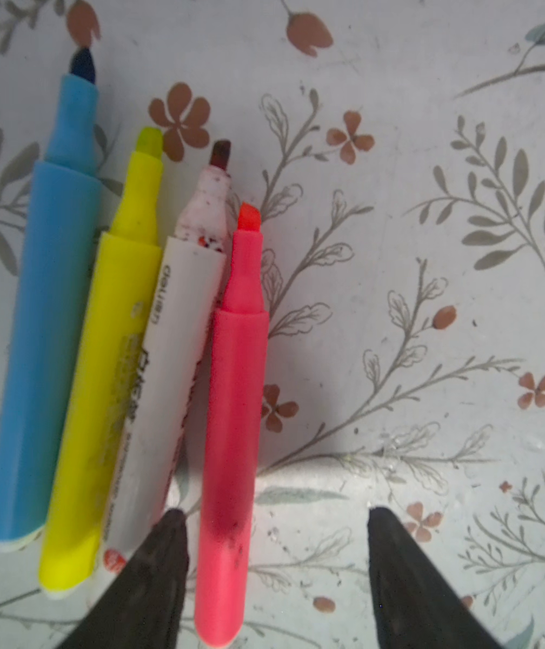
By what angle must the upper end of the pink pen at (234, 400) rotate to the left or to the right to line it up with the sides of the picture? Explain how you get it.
Ends: upper (248, 203); lower (216, 647)
Result: turn it to the left by 4°
